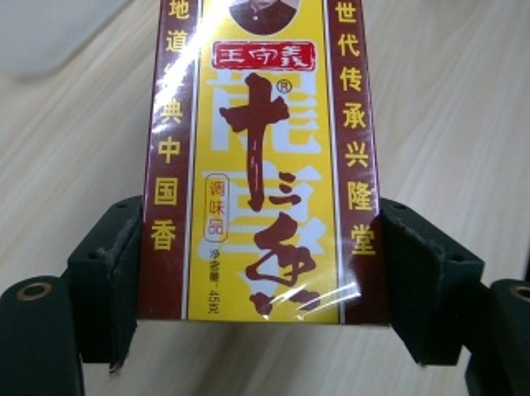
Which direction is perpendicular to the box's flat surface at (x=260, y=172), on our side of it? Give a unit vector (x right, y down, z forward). [0.08, -0.26, -0.96]
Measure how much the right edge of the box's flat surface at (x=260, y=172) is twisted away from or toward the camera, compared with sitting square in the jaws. 2° toward
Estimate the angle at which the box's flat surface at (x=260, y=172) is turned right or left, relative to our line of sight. 4° right
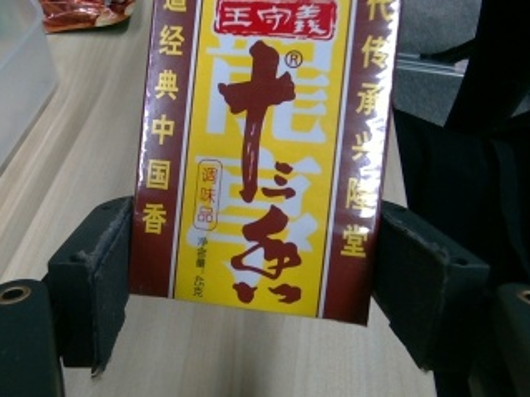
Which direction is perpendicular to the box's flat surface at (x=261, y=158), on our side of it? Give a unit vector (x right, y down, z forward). [0.03, 0.01, -1.00]
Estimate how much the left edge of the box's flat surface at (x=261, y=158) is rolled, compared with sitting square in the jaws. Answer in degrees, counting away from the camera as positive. 6
